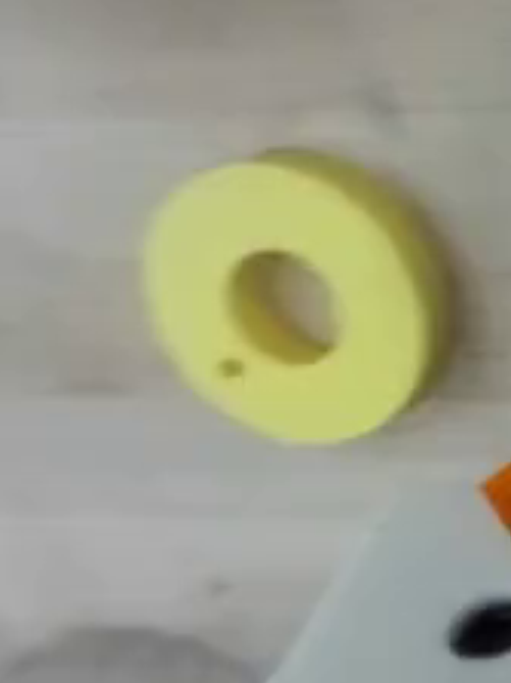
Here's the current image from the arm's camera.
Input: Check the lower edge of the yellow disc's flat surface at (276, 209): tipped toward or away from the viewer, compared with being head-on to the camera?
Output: Away.
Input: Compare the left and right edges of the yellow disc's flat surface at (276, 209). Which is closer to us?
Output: Right.
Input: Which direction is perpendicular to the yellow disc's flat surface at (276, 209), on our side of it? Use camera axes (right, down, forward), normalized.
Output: [-0.61, 0.37, -0.70]
